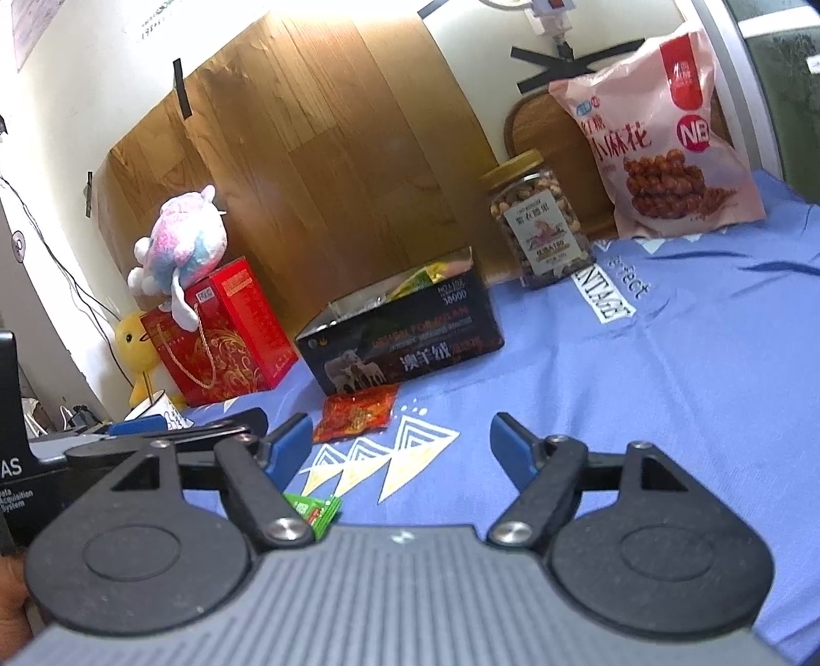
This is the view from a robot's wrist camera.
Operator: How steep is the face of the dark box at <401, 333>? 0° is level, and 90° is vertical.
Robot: 85°
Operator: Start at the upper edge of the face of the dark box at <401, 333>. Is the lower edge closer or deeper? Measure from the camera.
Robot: deeper
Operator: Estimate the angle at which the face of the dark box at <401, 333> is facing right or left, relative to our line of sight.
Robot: 10° left
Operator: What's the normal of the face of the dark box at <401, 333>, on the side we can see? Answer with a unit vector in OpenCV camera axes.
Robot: x=-0.14, y=0.40, z=-0.90
